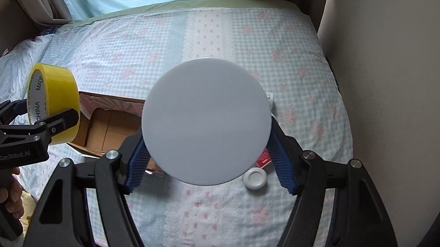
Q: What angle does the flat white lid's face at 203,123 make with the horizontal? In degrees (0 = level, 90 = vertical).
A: 20 degrees.
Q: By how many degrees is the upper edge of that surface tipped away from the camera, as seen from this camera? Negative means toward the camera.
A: -3
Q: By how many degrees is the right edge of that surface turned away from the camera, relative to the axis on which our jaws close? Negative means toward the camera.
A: -3
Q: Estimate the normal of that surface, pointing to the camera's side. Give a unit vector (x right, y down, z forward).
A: [0.01, 0.05, -1.00]
